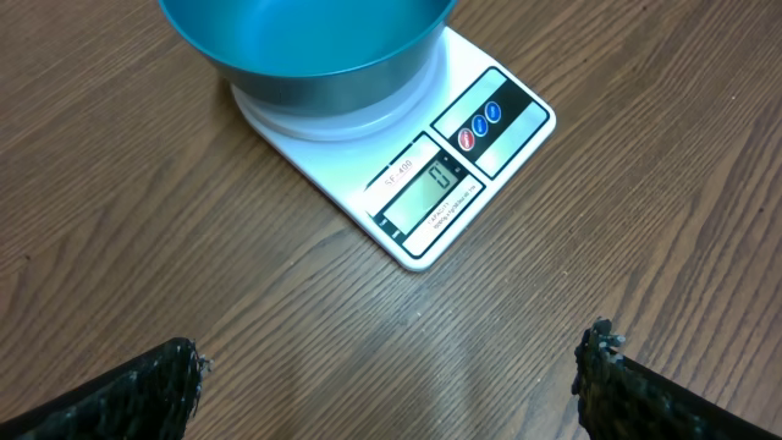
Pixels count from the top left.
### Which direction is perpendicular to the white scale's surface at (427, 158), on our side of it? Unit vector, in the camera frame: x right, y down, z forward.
[0.06, -0.25, -0.97]

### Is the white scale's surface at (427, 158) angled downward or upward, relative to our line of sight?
Up

